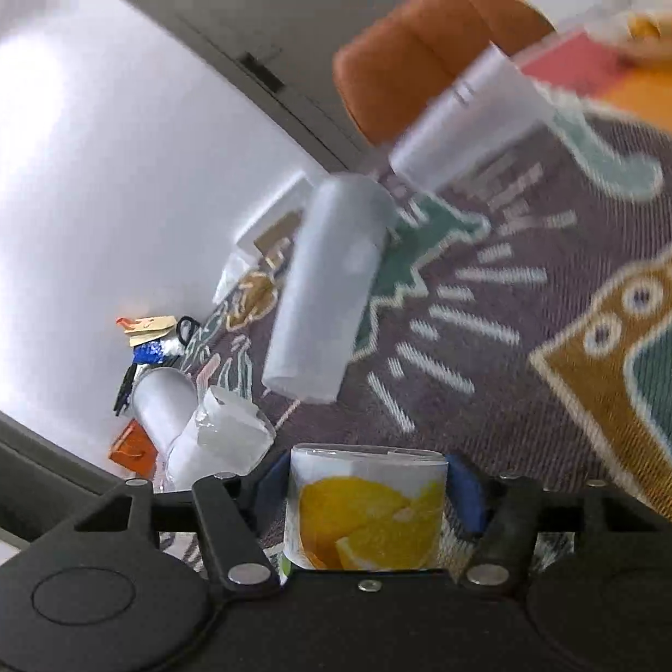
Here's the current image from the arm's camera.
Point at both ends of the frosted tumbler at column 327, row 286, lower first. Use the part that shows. column 295, row 399 and column 362, row 175
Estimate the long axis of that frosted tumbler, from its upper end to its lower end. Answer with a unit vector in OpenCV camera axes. (-0.24, 0.91, -0.35)
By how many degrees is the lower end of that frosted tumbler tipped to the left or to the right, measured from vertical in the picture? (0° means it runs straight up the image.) 17° to the left
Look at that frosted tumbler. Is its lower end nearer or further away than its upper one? nearer
